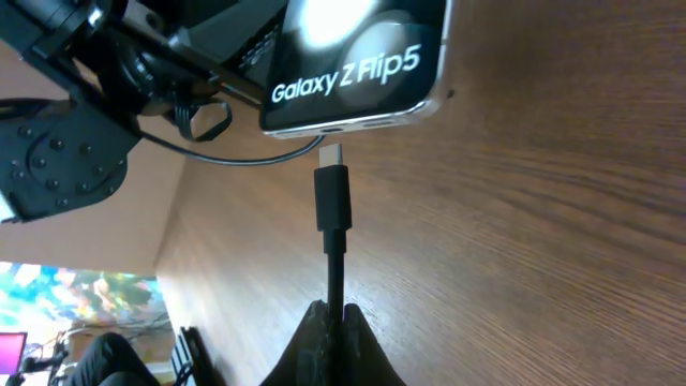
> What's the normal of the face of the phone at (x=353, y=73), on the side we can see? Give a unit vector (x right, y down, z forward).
x=-0.63, y=-0.20, z=-0.75
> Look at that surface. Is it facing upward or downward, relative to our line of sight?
upward
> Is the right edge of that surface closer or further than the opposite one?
closer
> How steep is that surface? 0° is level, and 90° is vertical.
10°
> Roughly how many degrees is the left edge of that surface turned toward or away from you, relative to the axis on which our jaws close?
40° away from me
